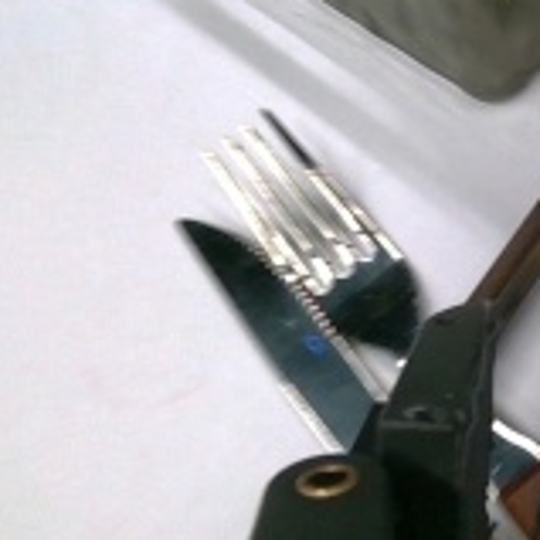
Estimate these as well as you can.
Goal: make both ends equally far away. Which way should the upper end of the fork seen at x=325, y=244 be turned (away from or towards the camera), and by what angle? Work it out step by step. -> Ends: upper x=230, y=132; lower x=413, y=347
Axis, lower to upper (right, down, forward): (-0.46, -0.63, 0.63)
Result: Turn it 39 deg towards the camera.
